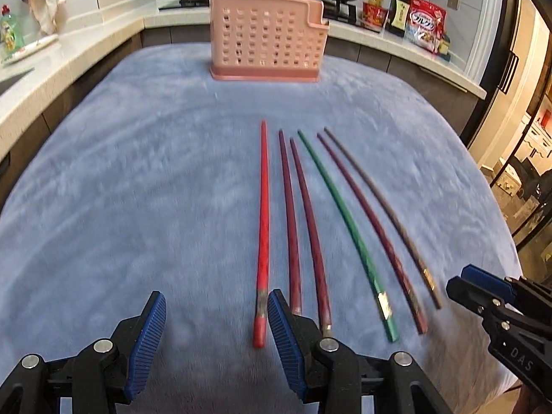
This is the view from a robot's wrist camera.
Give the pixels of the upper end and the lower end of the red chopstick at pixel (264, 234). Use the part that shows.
(263, 120) and (259, 348)
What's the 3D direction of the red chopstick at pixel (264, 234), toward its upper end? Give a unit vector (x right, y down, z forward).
[-0.02, -0.78, 0.63]
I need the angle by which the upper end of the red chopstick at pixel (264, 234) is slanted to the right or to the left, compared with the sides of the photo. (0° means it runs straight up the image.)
1° right
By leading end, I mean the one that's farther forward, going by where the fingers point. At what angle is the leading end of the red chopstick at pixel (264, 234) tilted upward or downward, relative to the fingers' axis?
41° up
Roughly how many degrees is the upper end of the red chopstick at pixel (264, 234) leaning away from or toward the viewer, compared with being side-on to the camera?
41° away
